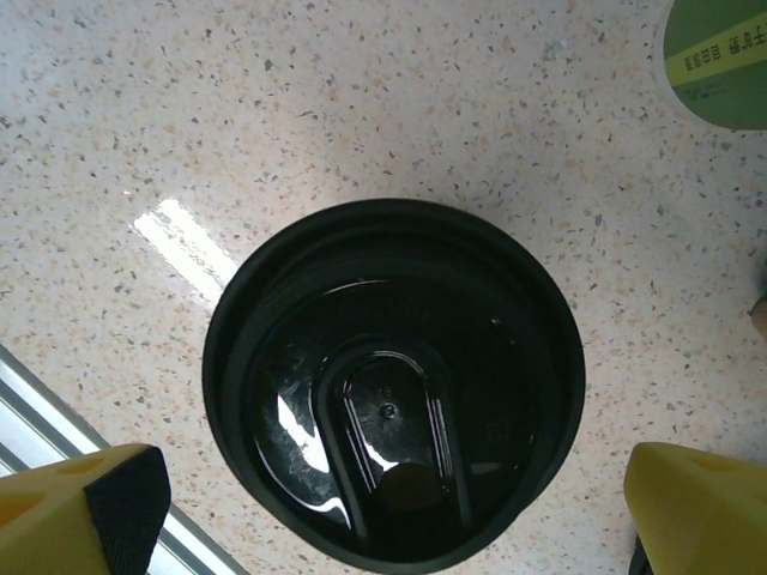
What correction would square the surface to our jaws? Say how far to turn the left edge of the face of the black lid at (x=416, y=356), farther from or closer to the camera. Turn it 2 degrees closer to the camera.
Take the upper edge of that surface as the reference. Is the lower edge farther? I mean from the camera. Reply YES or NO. YES
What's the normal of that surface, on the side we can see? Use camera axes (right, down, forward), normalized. (-0.05, 0.24, -0.97)
